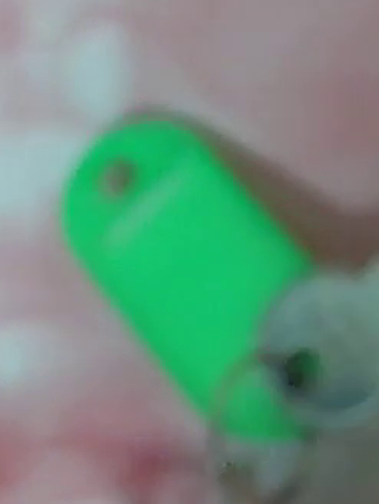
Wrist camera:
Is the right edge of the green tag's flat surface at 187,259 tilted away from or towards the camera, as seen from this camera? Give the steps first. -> Normal (right, down, forward): [-0.46, -0.09, -0.88]
Result: Towards the camera.
